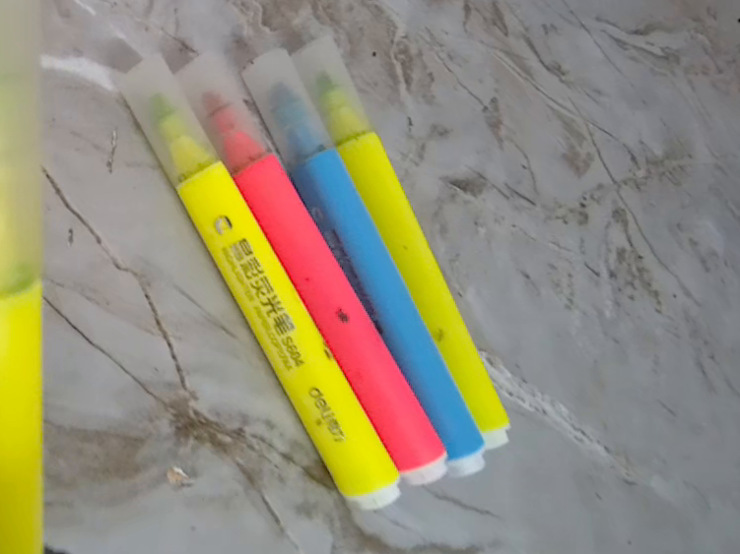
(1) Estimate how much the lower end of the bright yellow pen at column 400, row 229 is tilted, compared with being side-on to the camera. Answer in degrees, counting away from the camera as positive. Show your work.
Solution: Ends: lower column 503, row 445; upper column 308, row 41
Axis, upper to lower (right, down, forward): x=0.39, y=0.92, z=-0.02
Result: -4
